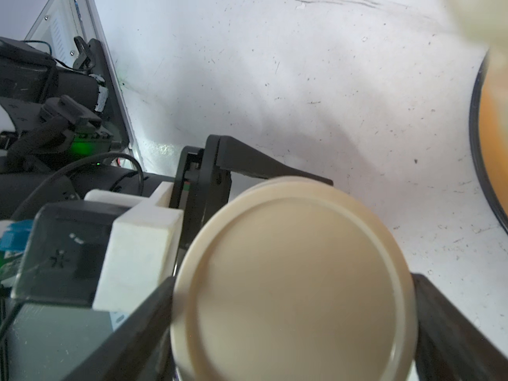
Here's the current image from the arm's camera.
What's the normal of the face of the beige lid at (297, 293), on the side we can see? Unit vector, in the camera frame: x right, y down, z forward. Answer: (-0.18, 0.10, -0.98)
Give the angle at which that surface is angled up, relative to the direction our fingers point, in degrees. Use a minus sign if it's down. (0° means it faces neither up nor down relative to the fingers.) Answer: 30
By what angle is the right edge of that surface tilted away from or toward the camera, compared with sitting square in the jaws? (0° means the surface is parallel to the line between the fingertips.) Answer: Toward by 2 deg
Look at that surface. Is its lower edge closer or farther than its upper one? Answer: Farther
